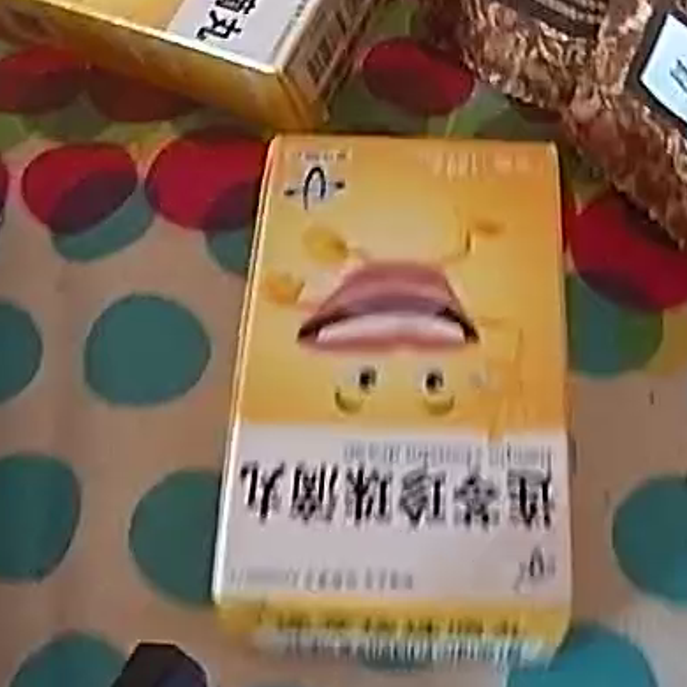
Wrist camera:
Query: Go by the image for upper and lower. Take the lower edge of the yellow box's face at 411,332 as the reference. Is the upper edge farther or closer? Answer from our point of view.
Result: farther
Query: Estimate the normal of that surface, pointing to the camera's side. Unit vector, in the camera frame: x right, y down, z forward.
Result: x=-0.05, y=-0.51, z=-0.86
